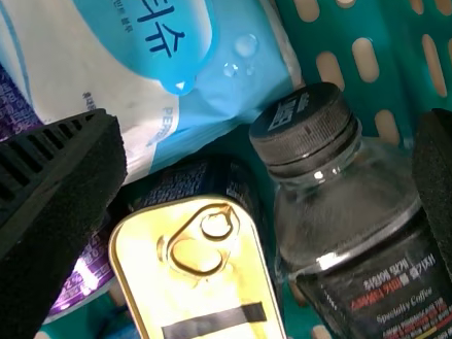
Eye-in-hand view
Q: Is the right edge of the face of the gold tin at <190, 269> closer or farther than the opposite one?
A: Closer.
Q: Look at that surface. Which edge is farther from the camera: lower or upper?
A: The lower edge.
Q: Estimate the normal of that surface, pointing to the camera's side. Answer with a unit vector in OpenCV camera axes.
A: (-0.07, 0.44, -0.90)
